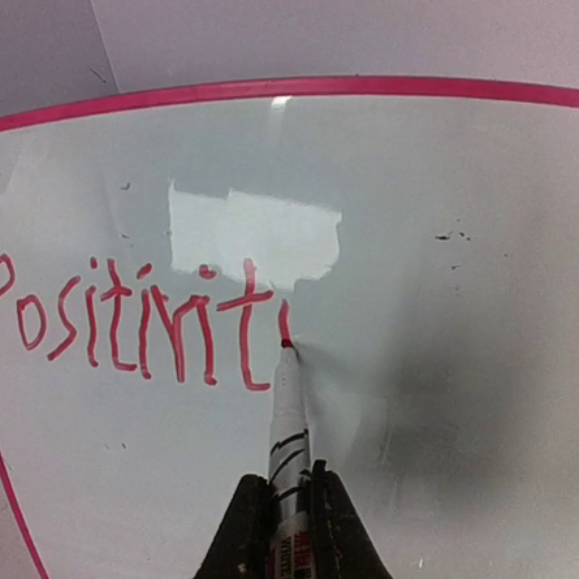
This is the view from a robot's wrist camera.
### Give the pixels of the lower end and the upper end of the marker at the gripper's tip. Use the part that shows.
(291, 578) and (288, 340)

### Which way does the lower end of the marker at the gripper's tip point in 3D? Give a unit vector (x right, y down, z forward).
x=0.01, y=0.33, z=-0.94

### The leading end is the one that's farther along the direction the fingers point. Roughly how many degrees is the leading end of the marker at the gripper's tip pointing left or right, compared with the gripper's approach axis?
0 degrees

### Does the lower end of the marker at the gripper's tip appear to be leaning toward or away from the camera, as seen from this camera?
Toward the camera

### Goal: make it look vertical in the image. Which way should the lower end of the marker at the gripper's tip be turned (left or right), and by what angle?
Turn it left by 1 degree

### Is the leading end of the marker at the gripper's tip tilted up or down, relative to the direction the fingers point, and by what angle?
Down by 10 degrees

